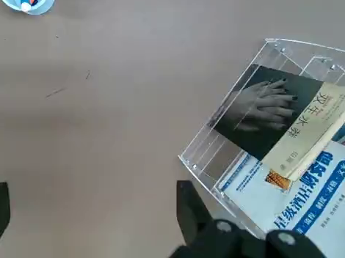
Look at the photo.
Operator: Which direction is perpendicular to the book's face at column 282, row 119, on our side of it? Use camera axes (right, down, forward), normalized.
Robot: x=-0.68, y=-0.46, z=-0.57
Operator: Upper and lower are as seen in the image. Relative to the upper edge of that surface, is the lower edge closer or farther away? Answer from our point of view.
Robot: Closer.
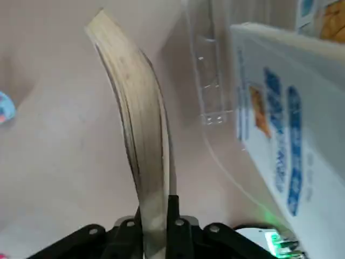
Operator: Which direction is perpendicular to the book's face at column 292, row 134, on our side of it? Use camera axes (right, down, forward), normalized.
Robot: x=-0.97, y=0.25, z=0.05
